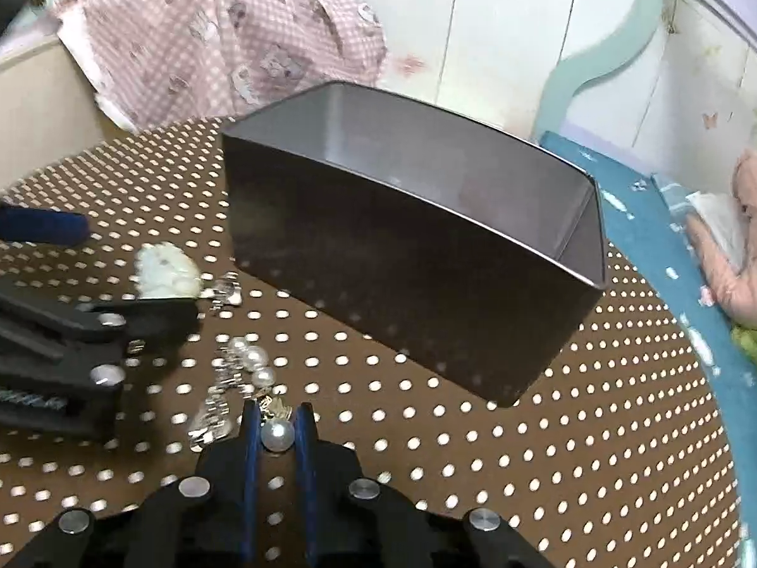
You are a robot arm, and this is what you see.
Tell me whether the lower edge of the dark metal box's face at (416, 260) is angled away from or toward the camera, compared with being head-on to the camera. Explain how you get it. Normal (right, down, forward): x=-0.43, y=0.58, z=-0.69
Result: Away
